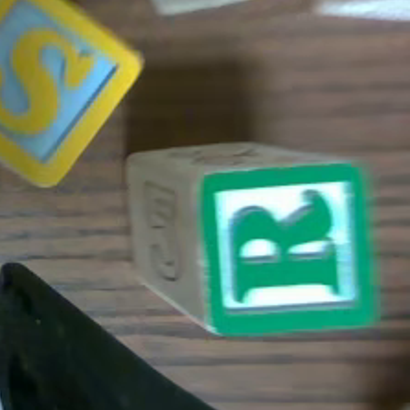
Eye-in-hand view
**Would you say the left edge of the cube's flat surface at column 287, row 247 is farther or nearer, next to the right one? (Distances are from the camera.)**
nearer

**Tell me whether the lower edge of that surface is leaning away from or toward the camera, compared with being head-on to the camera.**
away

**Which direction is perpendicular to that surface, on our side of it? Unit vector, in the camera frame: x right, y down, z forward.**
[0.47, 0.18, -0.86]

